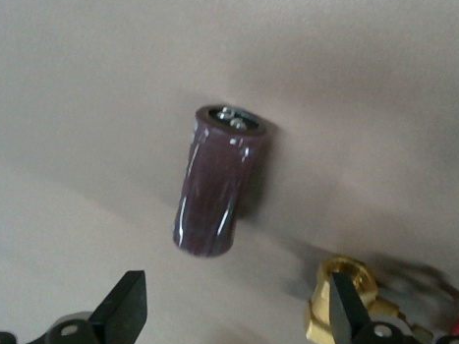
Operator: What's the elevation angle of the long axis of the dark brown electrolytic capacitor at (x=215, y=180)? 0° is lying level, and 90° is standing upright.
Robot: 3°.
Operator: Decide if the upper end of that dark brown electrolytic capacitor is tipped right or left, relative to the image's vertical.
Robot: Right.
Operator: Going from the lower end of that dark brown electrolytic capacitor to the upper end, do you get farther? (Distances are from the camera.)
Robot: No.
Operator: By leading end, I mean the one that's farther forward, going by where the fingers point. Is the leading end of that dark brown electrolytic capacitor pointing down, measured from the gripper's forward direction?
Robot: Yes.
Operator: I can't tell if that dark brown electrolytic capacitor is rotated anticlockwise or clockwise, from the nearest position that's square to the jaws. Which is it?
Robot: Clockwise.
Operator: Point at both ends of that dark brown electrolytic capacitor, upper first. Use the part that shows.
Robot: (x=231, y=106) and (x=198, y=255)
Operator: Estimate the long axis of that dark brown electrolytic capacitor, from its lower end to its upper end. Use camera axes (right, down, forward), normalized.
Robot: x=0.21, y=-0.89, z=-0.40
